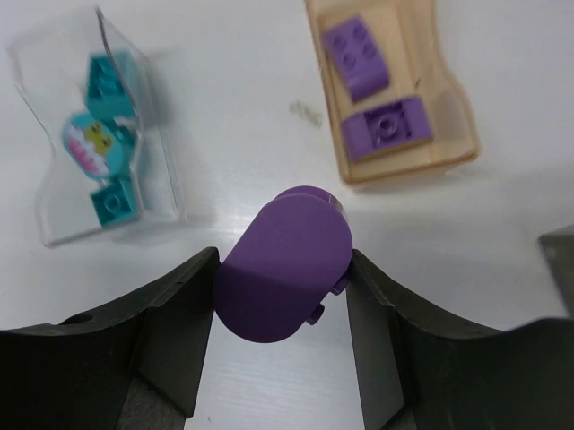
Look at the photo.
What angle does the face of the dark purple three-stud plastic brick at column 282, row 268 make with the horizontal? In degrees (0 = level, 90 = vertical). 9 degrees
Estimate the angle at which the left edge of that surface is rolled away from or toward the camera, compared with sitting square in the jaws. Away by 5 degrees
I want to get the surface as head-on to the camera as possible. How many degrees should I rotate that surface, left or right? Turn it right by 7 degrees
